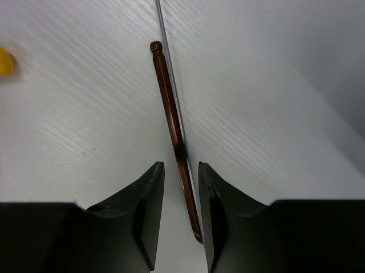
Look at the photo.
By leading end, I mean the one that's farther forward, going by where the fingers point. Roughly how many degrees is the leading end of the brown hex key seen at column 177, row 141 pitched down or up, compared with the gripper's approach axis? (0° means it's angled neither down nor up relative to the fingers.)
56° up
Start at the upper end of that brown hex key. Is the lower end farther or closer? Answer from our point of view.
Farther
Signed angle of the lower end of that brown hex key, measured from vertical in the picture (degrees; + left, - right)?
-12
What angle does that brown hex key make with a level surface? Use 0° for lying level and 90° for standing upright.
1°
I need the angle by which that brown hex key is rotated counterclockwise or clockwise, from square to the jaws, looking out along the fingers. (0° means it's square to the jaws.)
13° counterclockwise
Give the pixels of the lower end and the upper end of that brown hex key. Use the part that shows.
column 199, row 244 and column 155, row 41
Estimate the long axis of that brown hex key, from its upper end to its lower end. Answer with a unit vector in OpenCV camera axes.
(0.20, 0.94, 0.26)
